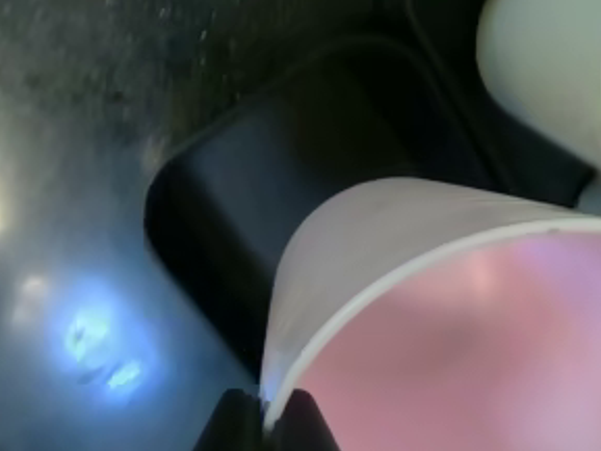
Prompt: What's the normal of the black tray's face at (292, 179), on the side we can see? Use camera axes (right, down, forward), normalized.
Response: [0.26, 0.21, -0.94]

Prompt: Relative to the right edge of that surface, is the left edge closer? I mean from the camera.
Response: Yes.

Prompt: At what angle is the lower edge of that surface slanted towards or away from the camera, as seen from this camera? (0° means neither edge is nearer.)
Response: Away from the camera by 9 degrees.

